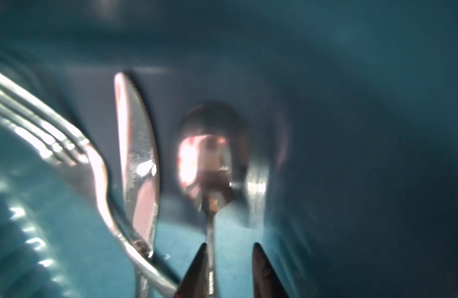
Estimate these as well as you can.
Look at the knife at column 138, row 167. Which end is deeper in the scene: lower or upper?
lower

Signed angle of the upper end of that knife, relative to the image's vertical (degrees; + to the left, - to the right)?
6

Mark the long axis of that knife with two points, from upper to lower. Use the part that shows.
column 128, row 73 and column 148, row 260

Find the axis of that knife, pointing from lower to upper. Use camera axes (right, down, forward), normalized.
x=0.11, y=-0.93, z=-0.35

